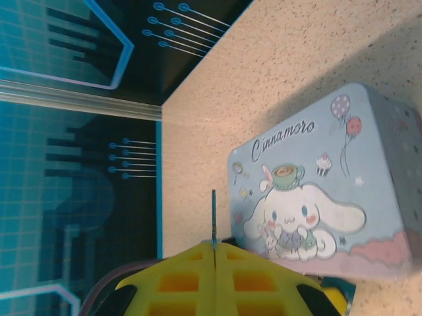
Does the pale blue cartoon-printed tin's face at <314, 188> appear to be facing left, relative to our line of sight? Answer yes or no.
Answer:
yes
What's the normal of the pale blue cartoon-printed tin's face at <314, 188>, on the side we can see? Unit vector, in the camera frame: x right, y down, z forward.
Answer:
(-0.87, -0.09, -0.48)
